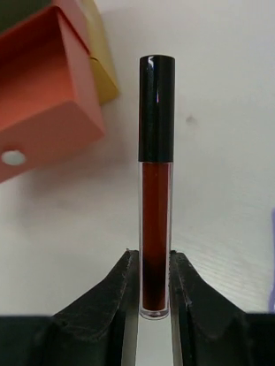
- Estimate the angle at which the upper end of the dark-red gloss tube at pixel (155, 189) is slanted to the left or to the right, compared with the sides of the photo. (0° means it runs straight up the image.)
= to the right by 1°
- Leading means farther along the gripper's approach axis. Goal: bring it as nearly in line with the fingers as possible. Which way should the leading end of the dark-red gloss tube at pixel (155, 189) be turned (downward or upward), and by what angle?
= turn it downward by 53°
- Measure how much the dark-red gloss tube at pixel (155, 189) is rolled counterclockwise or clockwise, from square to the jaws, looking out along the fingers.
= clockwise by 2°
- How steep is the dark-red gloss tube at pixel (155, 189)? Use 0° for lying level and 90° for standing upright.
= 33°
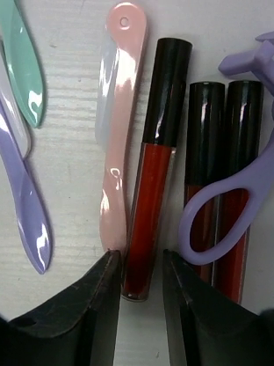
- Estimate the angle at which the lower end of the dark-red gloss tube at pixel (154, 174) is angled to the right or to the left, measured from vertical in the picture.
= to the left by 10°
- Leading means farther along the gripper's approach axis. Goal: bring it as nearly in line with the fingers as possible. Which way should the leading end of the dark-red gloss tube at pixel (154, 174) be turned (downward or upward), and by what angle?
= turn it downward by 53°
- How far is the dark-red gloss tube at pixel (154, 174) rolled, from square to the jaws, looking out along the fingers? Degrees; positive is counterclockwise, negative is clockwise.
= -12
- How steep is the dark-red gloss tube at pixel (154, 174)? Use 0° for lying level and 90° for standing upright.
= 1°
